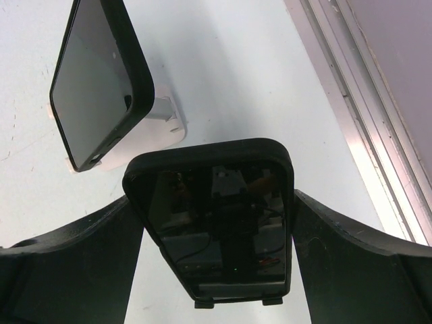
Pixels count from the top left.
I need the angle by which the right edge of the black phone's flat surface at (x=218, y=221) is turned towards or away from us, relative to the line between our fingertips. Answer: 1 degree towards us
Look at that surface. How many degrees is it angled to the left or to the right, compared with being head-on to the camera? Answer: 1 degree to the left
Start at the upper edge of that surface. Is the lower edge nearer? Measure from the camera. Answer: no
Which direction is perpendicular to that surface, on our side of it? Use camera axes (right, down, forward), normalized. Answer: x=-0.02, y=0.66, z=-0.76
